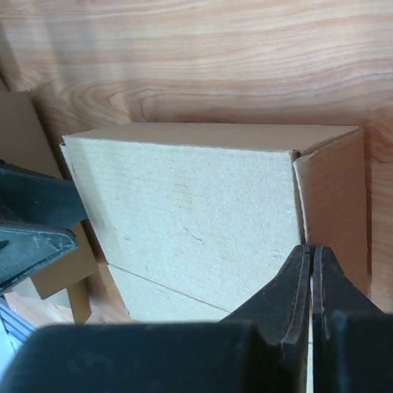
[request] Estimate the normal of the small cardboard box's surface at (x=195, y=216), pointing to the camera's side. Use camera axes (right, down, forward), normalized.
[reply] x=-0.73, y=0.37, z=-0.57
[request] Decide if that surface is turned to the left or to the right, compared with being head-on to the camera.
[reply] Left
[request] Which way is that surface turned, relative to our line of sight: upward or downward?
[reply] Down
